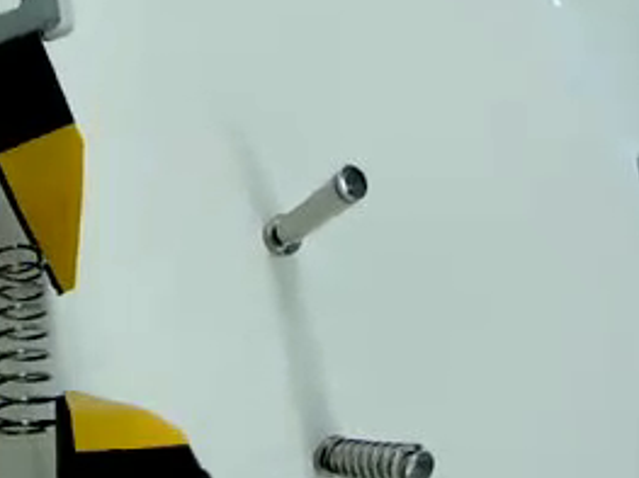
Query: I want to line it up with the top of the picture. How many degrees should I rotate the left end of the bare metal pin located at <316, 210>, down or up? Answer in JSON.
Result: {"turn": "up", "degrees": 37}
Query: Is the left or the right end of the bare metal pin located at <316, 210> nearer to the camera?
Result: The right end.
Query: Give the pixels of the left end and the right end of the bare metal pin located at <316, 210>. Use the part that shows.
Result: <266, 246> and <364, 173>
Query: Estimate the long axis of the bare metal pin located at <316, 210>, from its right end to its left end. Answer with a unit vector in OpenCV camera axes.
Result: [-0.47, 0.27, 0.84]
